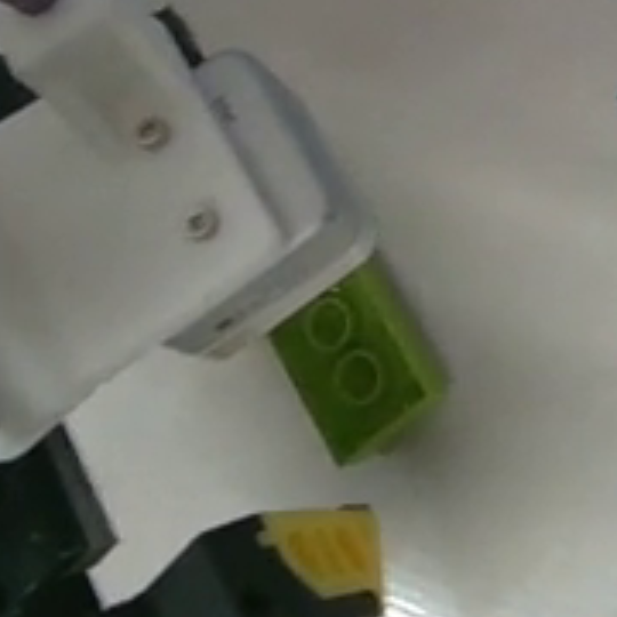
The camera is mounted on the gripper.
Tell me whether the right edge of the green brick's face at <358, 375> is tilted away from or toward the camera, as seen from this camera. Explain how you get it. Normal (right, down, forward): x=-0.42, y=-0.07, z=-0.91
Result: toward
